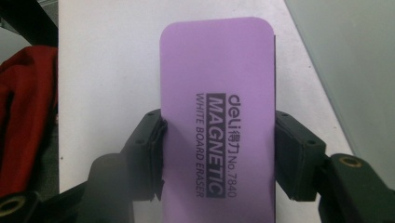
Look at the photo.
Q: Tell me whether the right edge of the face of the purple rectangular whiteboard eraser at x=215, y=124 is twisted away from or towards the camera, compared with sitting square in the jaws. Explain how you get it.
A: Normal (right, down, forward): [-0.16, 0.04, -0.99]
Line between the fingertips: [1.00, 0.01, 0.01]
Result: Towards the camera.
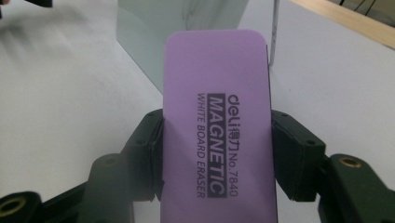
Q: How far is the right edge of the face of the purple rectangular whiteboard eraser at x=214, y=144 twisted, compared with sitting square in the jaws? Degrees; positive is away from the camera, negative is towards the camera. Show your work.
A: Normal (right, down, forward): [-0.10, -0.07, -0.99]
Line between the fingertips: [1.00, 0.01, 0.01]
Result: -6
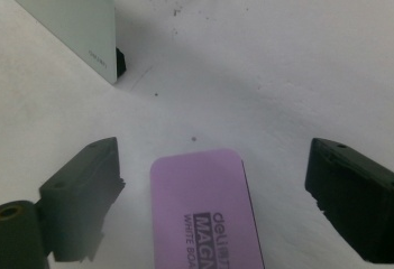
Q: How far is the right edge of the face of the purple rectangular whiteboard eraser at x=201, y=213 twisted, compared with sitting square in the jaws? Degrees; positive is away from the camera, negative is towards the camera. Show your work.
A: Normal (right, down, forward): [-0.06, -0.41, -0.91]
Line between the fingertips: [1.00, 0.01, 0.03]
Result: -5
